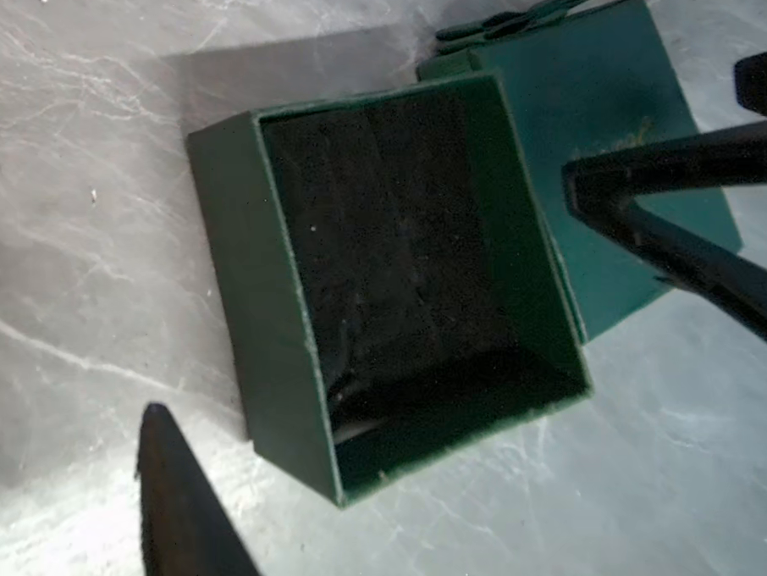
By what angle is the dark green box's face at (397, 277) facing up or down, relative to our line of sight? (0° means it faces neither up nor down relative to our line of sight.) 1° down
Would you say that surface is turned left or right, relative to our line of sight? right
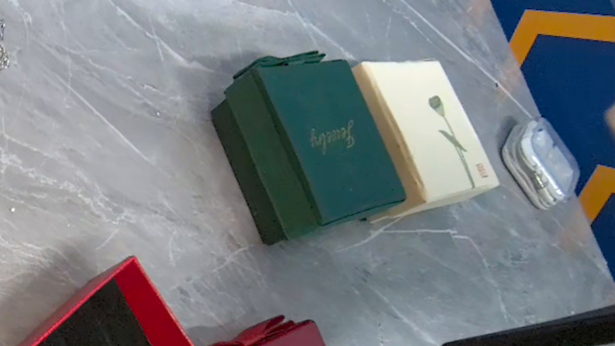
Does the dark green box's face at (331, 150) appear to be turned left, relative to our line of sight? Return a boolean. false
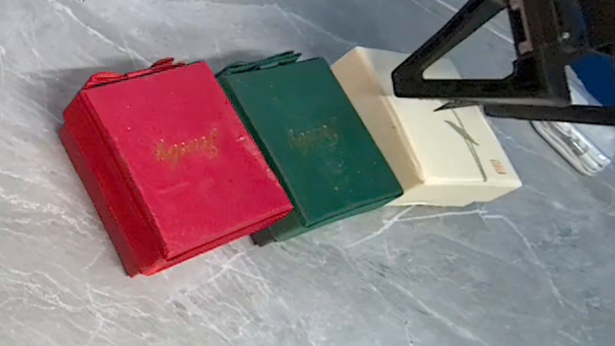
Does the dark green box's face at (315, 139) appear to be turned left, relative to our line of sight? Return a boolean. false
